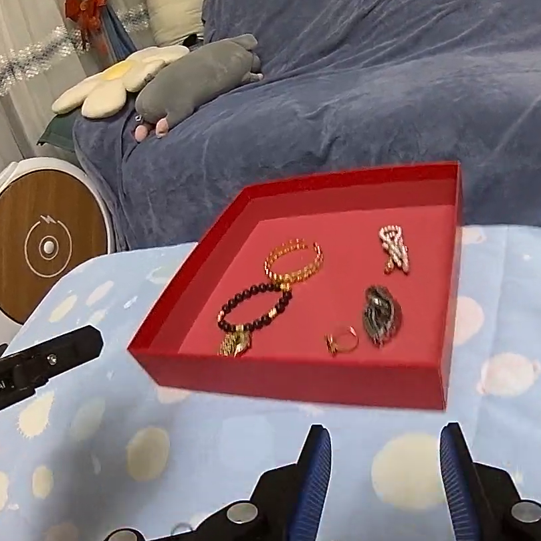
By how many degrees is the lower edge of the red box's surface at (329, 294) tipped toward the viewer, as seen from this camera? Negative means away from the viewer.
48

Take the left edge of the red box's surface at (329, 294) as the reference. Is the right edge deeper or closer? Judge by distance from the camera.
closer

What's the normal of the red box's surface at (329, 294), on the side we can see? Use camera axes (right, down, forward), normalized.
(-0.36, -0.75, -0.55)

